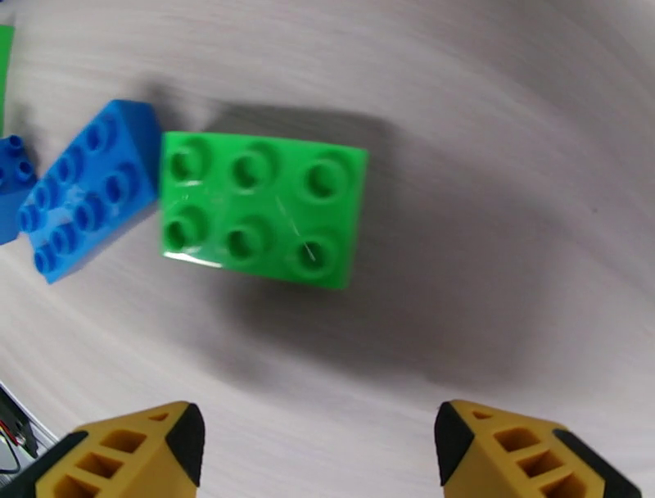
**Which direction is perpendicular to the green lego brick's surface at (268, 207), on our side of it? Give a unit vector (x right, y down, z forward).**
x=-0.10, y=0.28, z=-0.96

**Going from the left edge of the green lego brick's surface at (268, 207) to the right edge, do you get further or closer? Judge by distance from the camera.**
Closer.

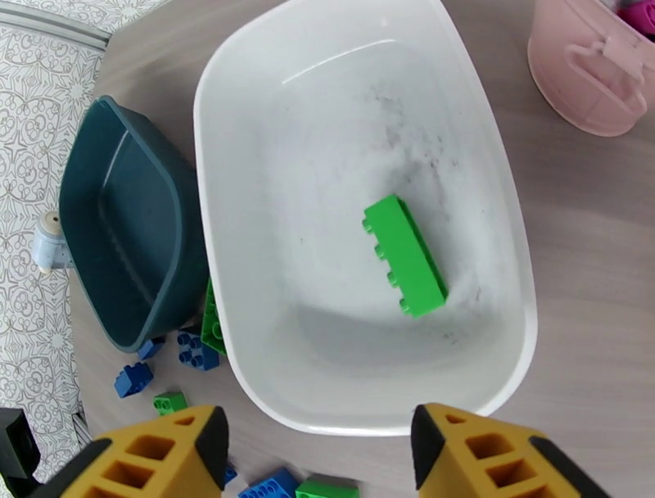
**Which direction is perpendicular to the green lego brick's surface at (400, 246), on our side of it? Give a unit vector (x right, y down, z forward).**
x=-0.38, y=-0.01, z=-0.93

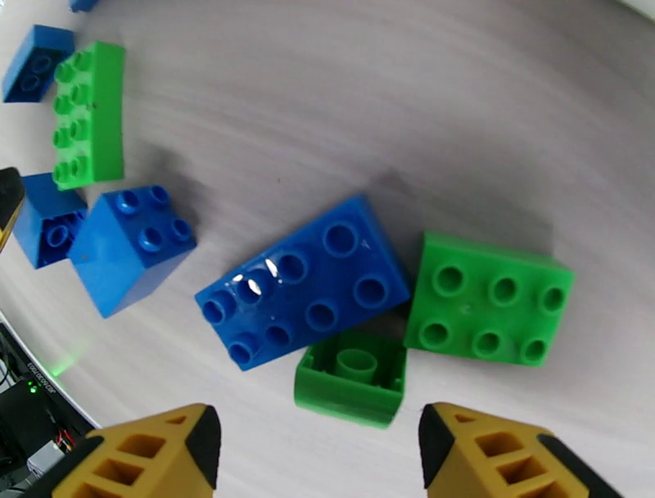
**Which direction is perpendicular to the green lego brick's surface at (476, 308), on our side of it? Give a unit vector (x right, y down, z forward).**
x=-0.24, y=0.22, z=-0.95

